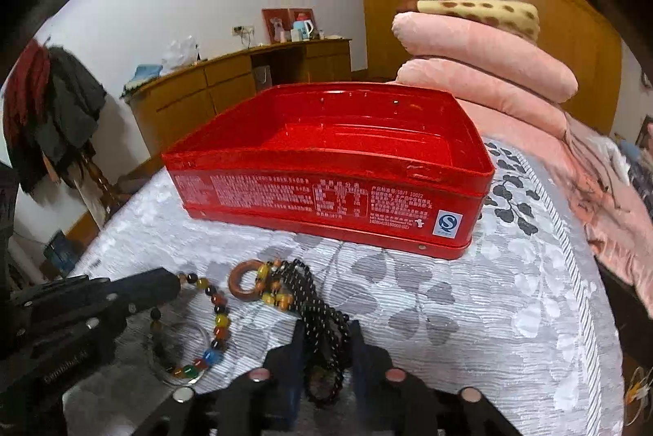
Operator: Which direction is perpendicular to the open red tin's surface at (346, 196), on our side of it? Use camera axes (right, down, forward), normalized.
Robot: x=-0.30, y=0.63, z=-0.72
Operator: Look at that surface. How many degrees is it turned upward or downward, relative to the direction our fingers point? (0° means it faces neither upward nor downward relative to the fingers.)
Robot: Downward by 38 degrees.
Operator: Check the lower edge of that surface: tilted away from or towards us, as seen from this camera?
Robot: Away from us.
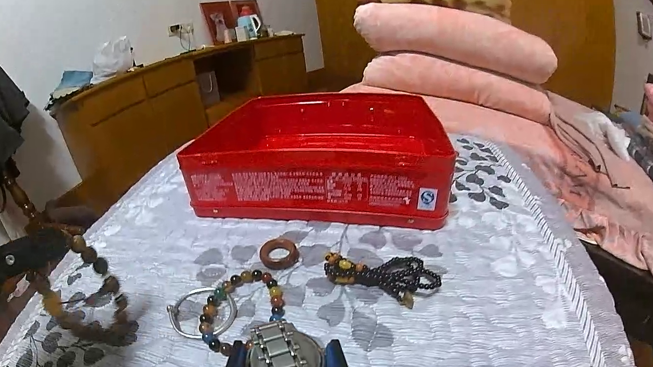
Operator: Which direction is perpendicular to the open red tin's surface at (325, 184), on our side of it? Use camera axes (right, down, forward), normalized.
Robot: x=-0.15, y=0.46, z=-0.87
